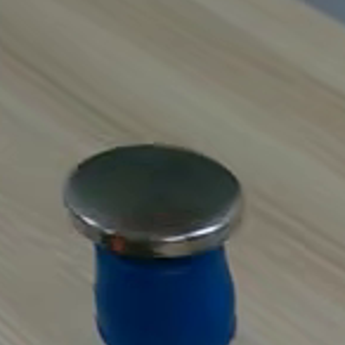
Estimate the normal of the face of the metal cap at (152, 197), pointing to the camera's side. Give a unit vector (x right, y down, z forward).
[-0.02, -0.84, -0.54]
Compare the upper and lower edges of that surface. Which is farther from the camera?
upper
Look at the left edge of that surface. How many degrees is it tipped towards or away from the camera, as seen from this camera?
away by 4°
